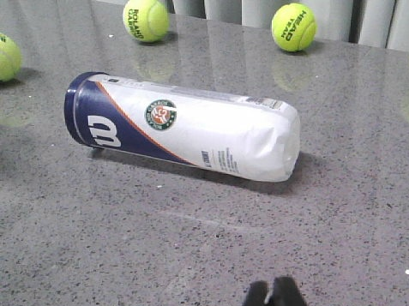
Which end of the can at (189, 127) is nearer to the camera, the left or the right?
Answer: The right end.
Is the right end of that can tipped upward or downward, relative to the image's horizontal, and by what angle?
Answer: Downward by 10°.
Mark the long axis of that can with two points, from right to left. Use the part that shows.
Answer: (300, 146) and (64, 105)
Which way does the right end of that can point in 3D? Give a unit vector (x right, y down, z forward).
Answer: [0.90, 0.16, -0.41]
